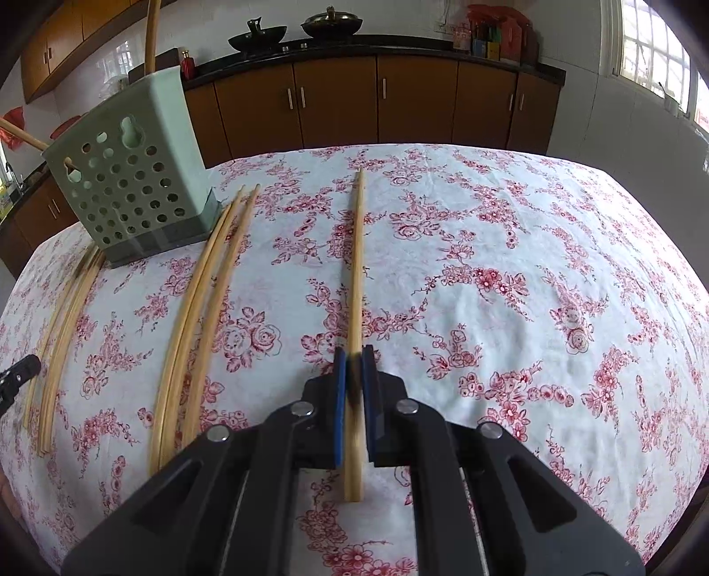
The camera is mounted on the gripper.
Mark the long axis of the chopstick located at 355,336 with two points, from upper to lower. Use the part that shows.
359,168 and 350,501
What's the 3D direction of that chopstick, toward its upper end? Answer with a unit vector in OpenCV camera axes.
x=0.02, y=-0.76, z=0.64
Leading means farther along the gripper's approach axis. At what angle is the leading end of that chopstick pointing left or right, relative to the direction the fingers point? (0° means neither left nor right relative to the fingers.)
right by 2 deg
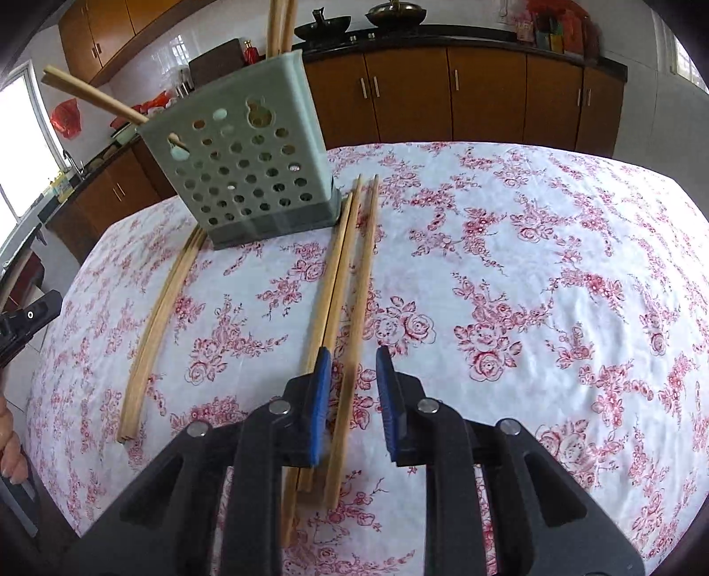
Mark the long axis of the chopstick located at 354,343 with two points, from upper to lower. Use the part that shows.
378,174 and 328,509
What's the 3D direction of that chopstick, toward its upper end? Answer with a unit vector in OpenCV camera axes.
x=0.13, y=-0.79, z=0.59
